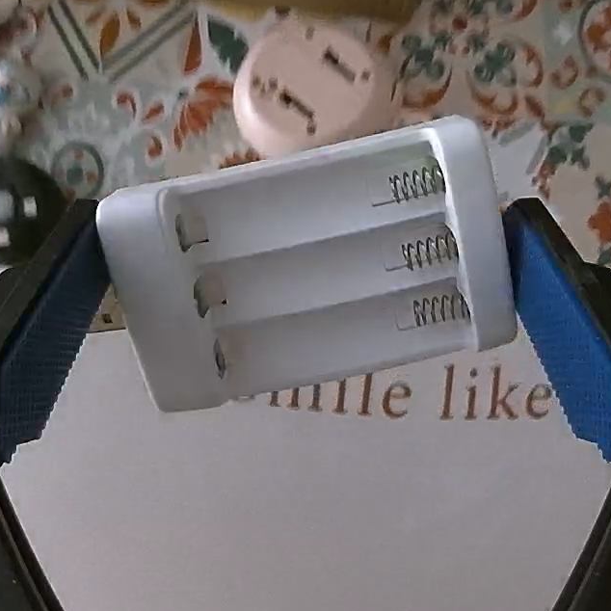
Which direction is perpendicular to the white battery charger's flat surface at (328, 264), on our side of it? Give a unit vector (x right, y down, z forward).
x=-0.01, y=0.34, z=-0.94
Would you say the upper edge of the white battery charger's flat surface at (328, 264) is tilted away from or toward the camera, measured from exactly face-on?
Toward.
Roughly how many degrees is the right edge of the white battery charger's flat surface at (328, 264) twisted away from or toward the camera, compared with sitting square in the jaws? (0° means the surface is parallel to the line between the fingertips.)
1 degree toward.
